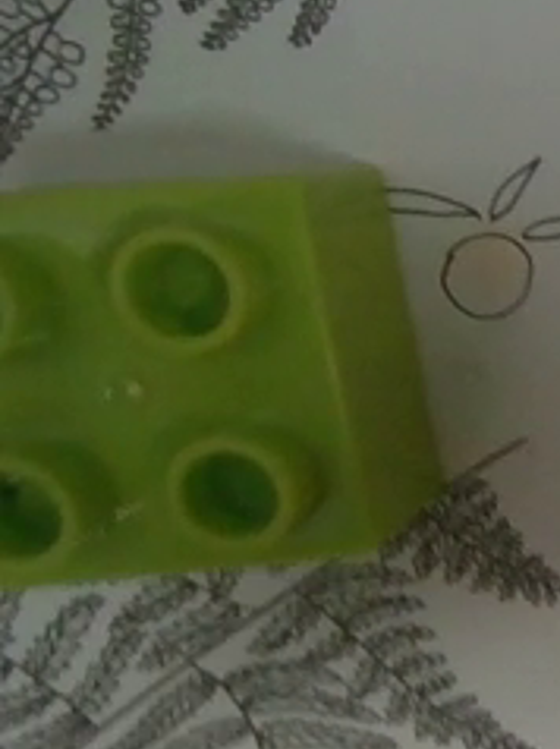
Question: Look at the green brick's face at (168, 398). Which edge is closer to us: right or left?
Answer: Right

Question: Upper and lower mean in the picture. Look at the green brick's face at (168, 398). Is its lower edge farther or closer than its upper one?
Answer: Farther

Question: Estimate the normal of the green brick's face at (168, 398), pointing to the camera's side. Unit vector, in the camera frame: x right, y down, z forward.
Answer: x=-0.35, y=0.20, z=-0.92

